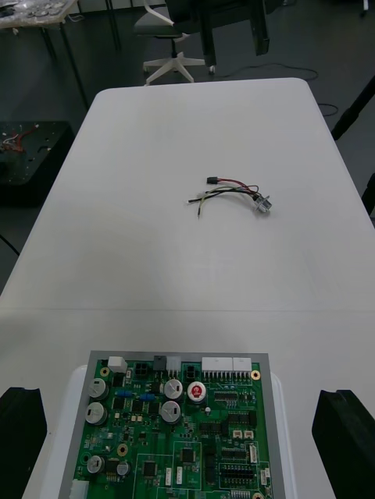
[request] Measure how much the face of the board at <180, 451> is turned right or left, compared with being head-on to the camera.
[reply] Left by 6°
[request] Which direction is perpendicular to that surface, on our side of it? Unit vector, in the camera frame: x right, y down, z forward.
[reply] (-0.09, -0.59, -0.80)
